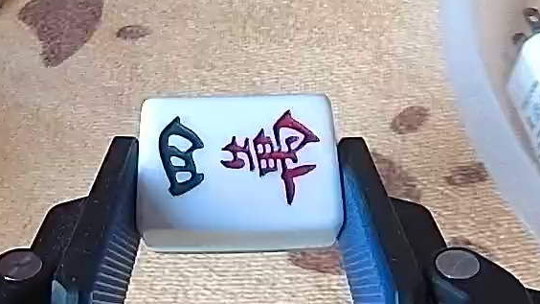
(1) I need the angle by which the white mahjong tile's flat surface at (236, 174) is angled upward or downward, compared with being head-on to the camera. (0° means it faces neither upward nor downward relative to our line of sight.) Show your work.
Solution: Normal (right, down, forward): [0.04, -0.37, -0.93]
Result: Up by 19 degrees
